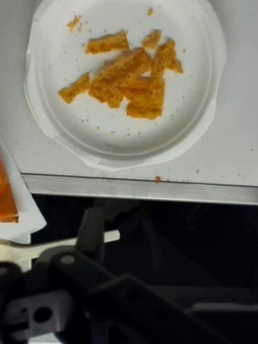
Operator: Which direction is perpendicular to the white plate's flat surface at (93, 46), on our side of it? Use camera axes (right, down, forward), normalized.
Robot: [0.03, 0.35, -0.94]
